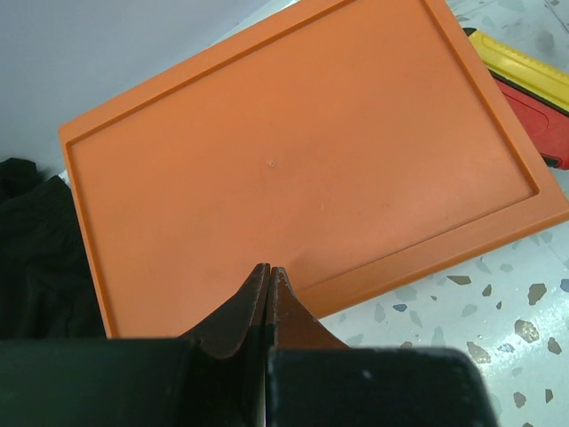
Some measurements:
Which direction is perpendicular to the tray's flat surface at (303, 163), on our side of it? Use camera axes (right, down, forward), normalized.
(-0.22, -0.17, -0.96)
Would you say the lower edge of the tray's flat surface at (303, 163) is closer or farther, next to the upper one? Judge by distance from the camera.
Closer.
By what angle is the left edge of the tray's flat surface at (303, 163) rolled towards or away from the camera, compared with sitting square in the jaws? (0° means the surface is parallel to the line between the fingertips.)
13° away from the camera.
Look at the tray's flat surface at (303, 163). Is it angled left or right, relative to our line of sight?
Left.
